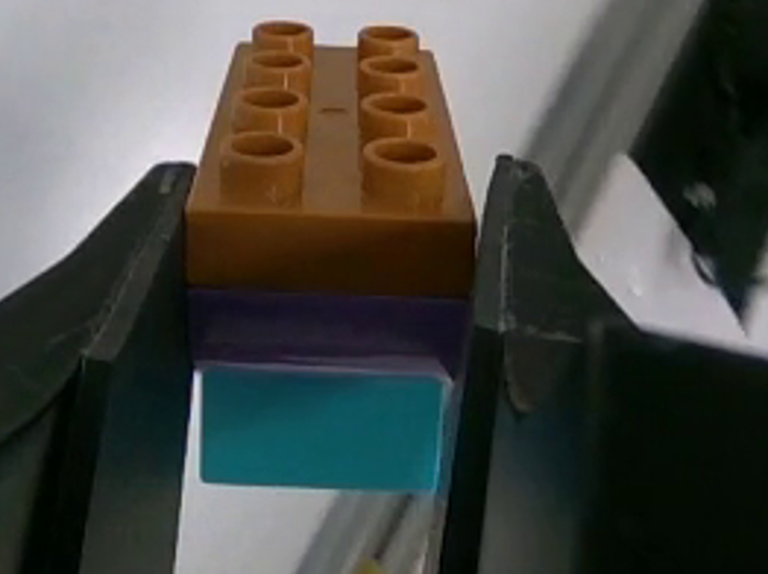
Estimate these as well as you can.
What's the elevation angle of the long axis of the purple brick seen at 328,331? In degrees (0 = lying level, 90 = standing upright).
39°

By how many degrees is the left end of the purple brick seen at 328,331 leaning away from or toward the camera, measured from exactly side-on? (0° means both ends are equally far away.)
1° toward

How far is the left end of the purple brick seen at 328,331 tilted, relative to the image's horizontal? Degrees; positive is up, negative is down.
1

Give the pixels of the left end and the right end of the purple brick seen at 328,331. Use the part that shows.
190,327 and 467,334

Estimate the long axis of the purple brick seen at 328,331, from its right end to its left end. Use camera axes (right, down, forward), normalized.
x=-1.00, y=-0.02, z=-0.06

